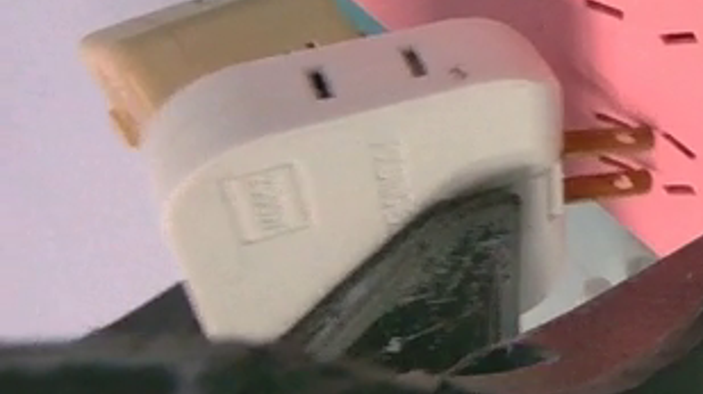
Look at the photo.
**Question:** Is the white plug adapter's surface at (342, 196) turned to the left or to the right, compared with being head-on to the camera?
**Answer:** Right

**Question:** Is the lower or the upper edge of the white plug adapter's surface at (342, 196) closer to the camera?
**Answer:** Upper

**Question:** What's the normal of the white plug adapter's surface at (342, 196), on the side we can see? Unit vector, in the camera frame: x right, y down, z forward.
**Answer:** (0.21, 0.67, -0.72)

